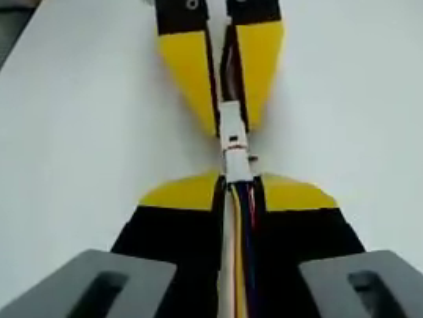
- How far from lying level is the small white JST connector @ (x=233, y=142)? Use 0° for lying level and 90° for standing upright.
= 9 deg.
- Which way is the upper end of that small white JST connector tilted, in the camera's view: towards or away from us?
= Away from us.
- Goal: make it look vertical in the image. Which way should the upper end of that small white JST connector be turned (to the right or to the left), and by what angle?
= Turn it to the right by 7 deg.
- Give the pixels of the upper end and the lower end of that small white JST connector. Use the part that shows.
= (x=228, y=101) and (x=238, y=183)
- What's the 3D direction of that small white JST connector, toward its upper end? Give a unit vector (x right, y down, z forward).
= [-0.04, -0.77, 0.63]
